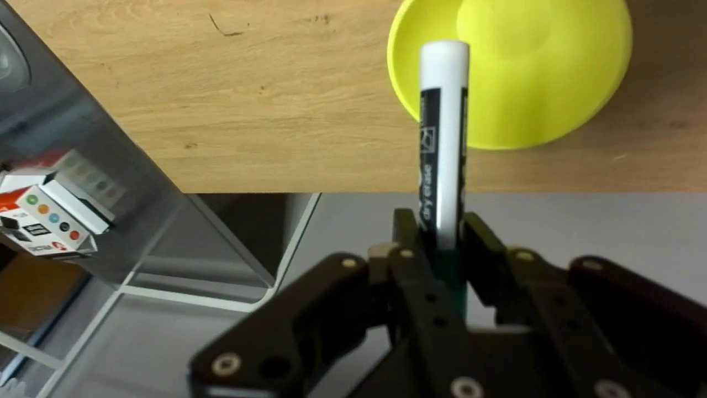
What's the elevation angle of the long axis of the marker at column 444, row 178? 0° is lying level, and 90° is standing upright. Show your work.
Ends: upper column 441, row 40; lower column 447, row 311
Axis, lower to upper (right, down, forward): (-0.05, -0.99, -0.12)
Up: (-0.28, 0.76, -0.58)
Result: 42°
